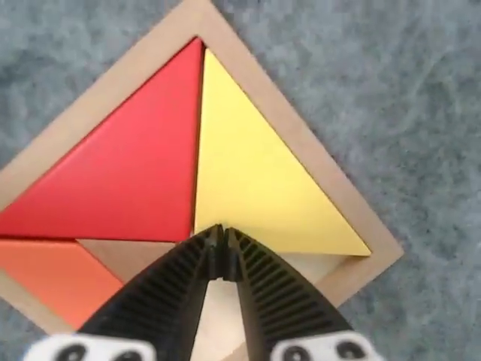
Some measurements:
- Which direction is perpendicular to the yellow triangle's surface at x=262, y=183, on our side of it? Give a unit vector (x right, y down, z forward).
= x=0.04, y=0.29, z=-0.96
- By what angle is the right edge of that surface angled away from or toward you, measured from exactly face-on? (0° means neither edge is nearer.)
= away from me by 6 degrees
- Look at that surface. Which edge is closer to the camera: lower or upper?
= the upper edge
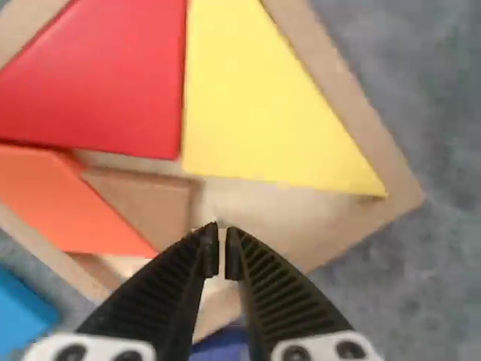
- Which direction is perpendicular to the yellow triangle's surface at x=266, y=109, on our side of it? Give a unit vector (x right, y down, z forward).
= x=0.04, y=0.41, z=-0.91
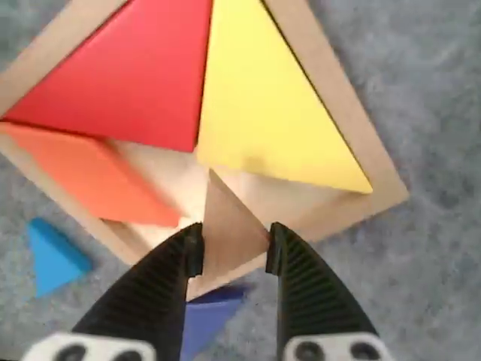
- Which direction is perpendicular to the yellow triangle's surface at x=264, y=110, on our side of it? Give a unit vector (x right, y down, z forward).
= x=-0.02, y=0.49, z=-0.87
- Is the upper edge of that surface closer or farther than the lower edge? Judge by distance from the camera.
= closer
